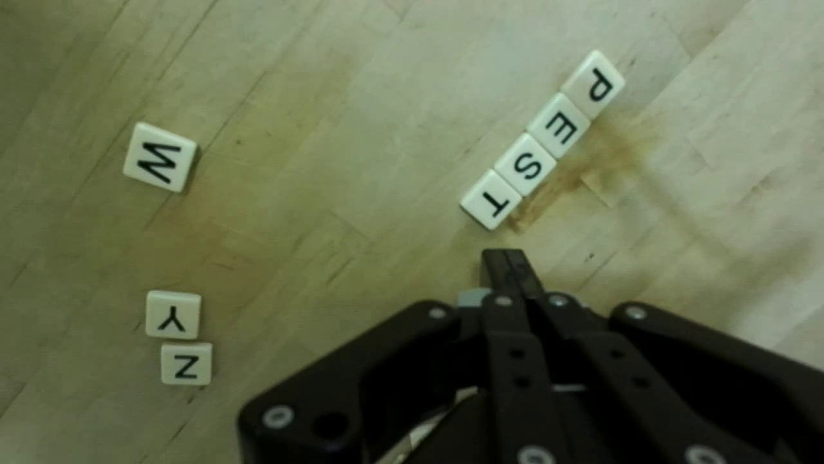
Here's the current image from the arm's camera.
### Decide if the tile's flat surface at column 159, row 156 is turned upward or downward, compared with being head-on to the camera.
Downward

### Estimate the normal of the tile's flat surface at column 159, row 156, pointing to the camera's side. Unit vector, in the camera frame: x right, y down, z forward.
[0.17, 0.37, -0.91]

